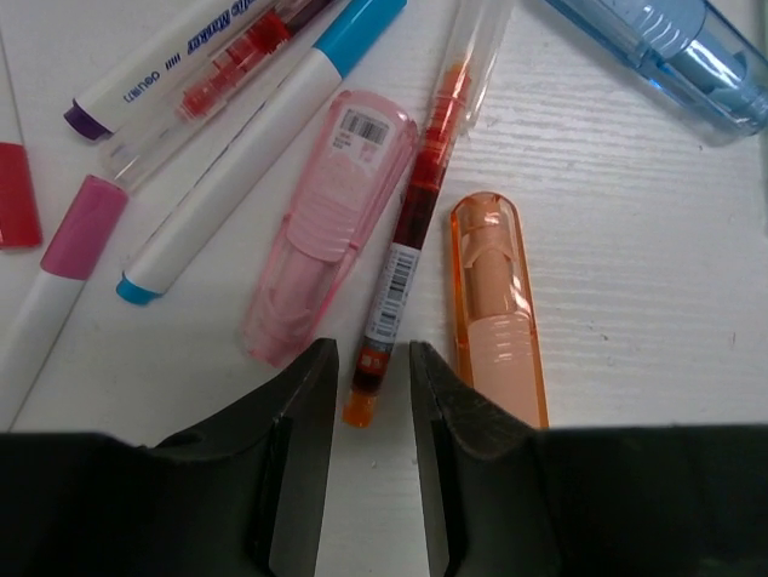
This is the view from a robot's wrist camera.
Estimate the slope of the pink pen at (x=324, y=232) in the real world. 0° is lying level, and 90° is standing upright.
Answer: 2°
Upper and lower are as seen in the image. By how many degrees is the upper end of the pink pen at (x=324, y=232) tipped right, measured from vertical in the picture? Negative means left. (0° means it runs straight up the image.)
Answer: 25
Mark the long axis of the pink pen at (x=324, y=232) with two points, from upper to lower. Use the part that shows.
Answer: (x=386, y=99) and (x=264, y=361)
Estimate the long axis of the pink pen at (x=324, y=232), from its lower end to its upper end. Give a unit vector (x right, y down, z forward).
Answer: (0.43, -0.90, -0.04)
